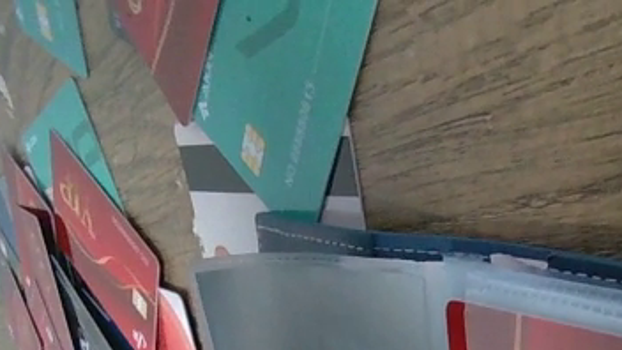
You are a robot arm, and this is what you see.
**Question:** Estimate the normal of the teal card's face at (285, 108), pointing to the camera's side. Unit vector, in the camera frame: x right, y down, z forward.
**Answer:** x=-0.82, y=0.17, z=-0.54

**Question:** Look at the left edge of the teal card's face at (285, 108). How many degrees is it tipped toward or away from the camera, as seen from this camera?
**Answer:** 58° away from the camera

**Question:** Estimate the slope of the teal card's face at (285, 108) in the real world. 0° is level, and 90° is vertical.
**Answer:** 1°

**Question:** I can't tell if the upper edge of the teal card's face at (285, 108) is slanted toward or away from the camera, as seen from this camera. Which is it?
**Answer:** Toward the camera

